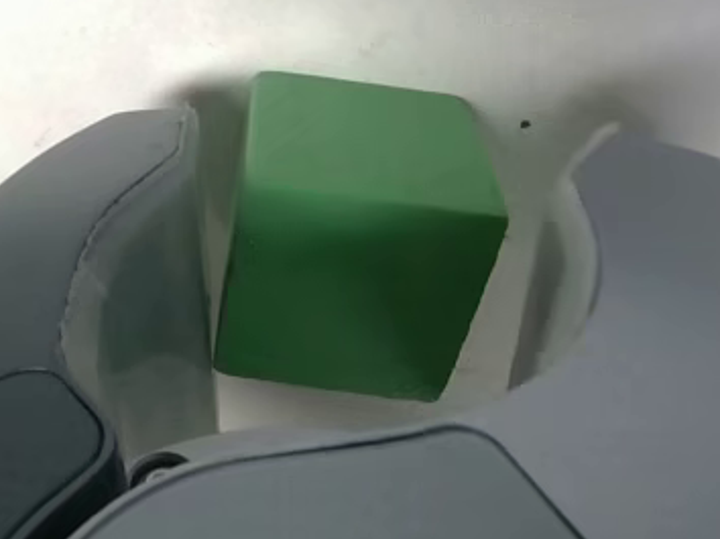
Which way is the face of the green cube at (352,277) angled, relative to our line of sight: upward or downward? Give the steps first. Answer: Normal (right, down, forward): (0.06, 0.54, -0.84)
Result: downward
